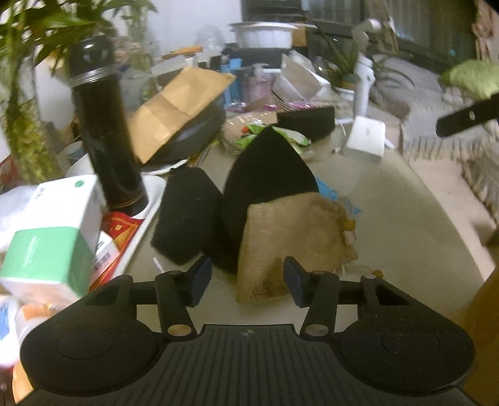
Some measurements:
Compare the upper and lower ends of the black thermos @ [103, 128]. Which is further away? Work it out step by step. Ends: upper [89, 38]; lower [132, 216]
Axis, lower to upper (right, down, forward): [-0.02, -0.81, -0.59]
Result: the lower end
